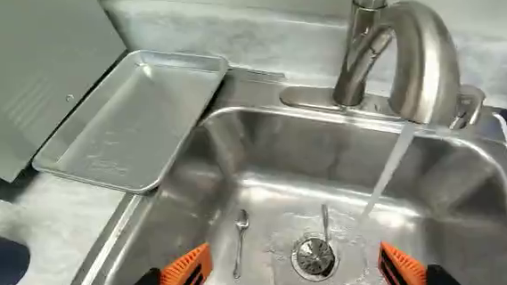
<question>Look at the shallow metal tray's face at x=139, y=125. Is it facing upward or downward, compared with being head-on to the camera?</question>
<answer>up</answer>
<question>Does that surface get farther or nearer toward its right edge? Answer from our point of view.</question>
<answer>nearer</answer>
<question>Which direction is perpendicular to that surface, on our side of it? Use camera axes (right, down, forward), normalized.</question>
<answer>[-0.17, -0.66, -0.73]</answer>
